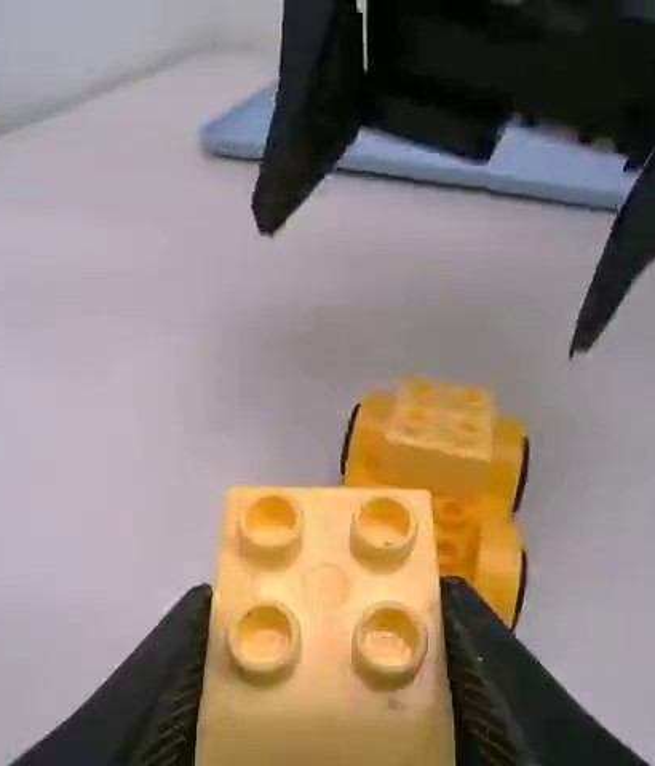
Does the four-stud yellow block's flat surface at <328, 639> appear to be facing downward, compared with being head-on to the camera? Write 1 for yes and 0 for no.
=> 0
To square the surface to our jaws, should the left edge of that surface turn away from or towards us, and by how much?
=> turn it 1 degree towards us
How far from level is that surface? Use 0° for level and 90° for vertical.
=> 16 degrees
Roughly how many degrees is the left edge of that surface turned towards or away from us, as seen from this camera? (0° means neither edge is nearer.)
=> 1 degree away
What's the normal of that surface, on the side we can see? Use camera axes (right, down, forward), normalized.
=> [-0.02, -0.60, -0.80]
